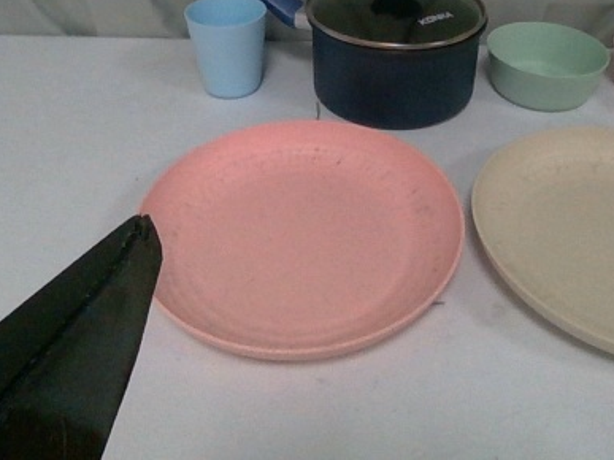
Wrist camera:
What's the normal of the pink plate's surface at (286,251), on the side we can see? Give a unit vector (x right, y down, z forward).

x=-0.01, y=-0.72, z=-0.69

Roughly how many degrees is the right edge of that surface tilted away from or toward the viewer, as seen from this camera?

toward by 2 degrees

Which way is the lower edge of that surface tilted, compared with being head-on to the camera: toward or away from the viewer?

toward

